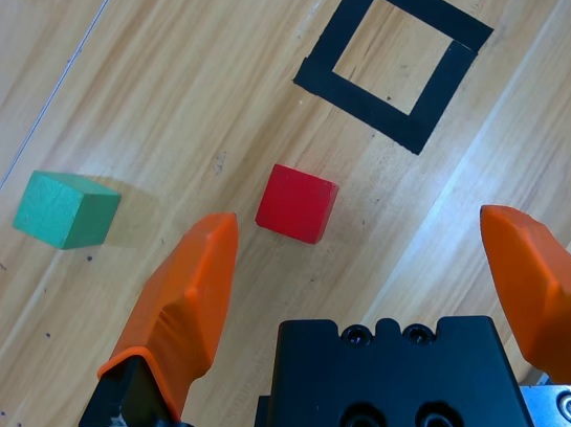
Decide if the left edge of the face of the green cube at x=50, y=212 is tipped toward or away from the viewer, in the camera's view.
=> Away from the viewer.
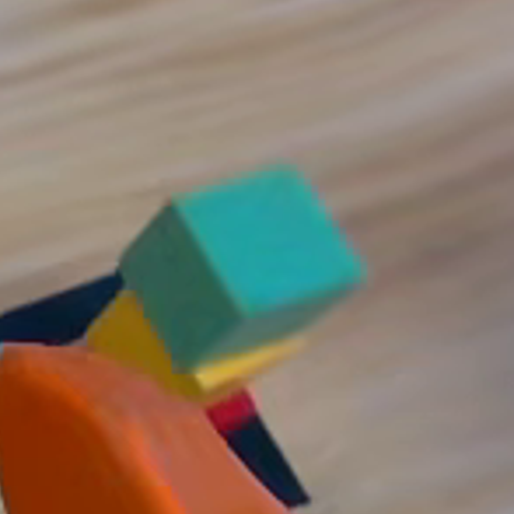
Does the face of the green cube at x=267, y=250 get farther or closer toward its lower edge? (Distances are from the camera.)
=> Closer.
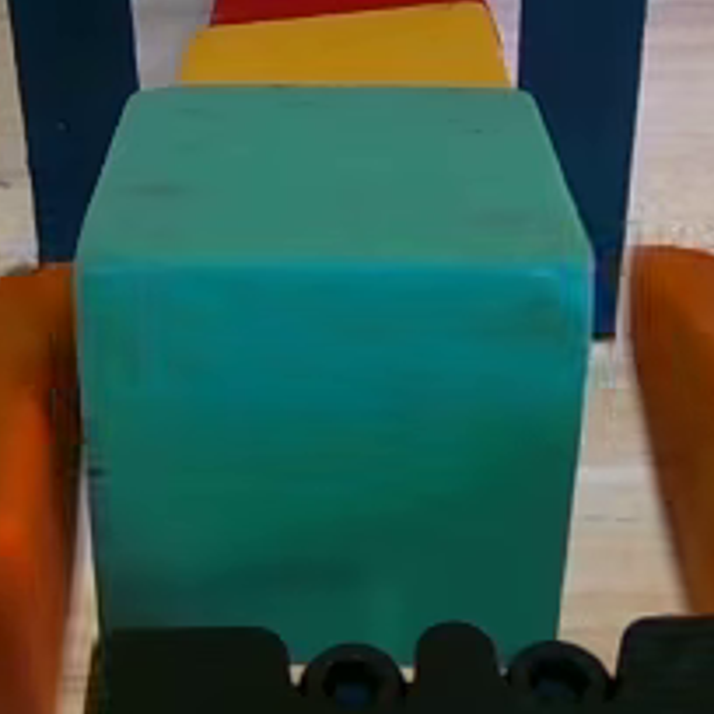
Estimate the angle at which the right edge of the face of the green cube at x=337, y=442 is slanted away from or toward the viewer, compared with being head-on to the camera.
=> 1 deg away from the viewer.
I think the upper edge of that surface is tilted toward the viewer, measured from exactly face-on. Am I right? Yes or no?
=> Yes.
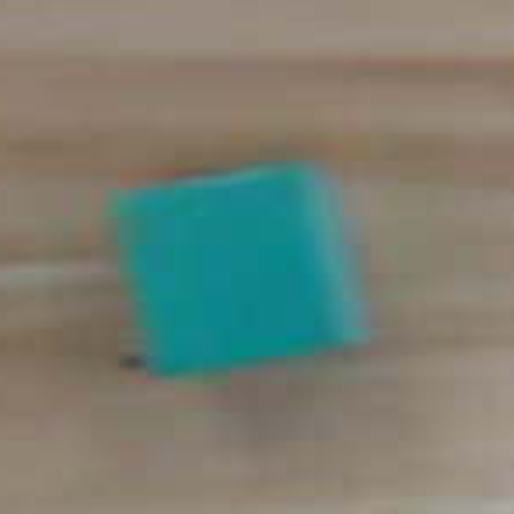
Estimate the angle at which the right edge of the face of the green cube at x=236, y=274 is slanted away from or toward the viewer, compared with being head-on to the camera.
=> 11 deg toward the viewer.
